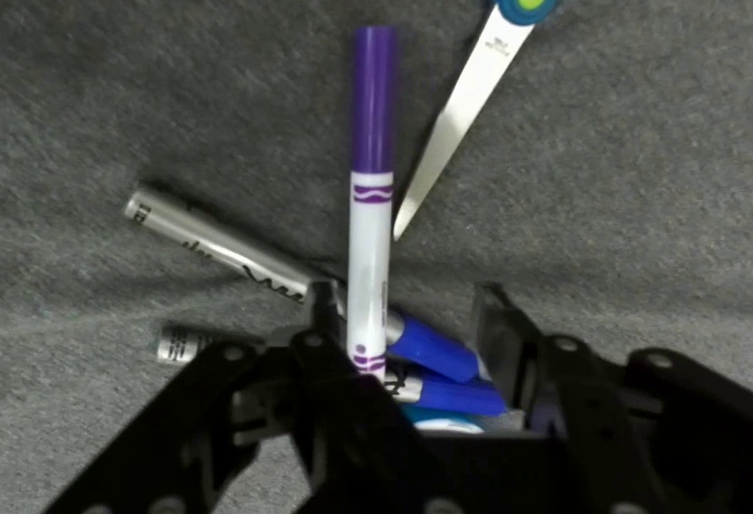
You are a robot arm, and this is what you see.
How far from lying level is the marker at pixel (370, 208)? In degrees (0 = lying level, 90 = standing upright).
7°
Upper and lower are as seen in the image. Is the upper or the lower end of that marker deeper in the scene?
Lower
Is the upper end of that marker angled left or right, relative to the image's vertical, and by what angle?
Right by 3°
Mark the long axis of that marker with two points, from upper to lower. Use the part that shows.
(378, 26) and (362, 379)
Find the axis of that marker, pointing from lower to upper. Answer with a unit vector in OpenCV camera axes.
(0.05, -0.92, -0.38)
